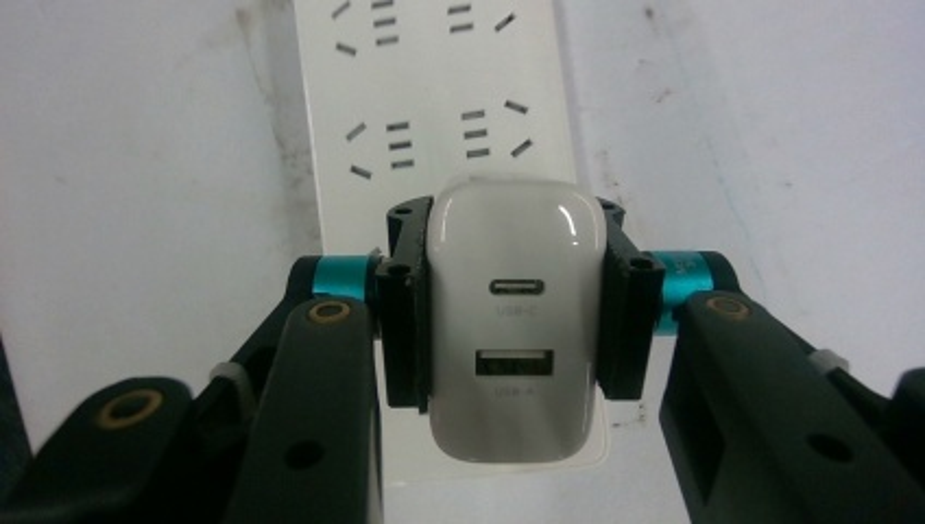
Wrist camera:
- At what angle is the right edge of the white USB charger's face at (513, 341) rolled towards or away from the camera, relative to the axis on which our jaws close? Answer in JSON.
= {"direction": "towards", "degrees": 2}
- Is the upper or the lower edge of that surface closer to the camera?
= upper
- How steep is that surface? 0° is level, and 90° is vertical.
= 11 degrees
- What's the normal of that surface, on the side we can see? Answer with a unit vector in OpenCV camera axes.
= (-0.03, 0.19, -0.98)
